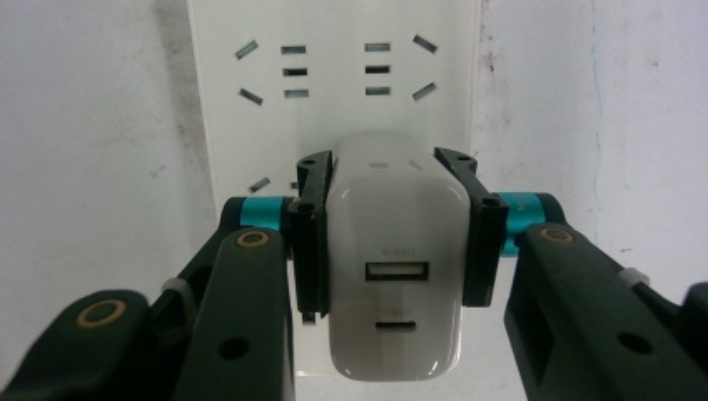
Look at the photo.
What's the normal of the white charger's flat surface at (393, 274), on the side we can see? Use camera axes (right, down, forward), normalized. (-0.01, 0.31, -0.95)
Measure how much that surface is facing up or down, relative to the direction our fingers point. 0 degrees.
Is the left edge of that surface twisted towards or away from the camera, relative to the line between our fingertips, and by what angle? Away from the camera by 1 degree.
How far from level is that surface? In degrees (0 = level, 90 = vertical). 2 degrees.
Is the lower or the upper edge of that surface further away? The lower edge.
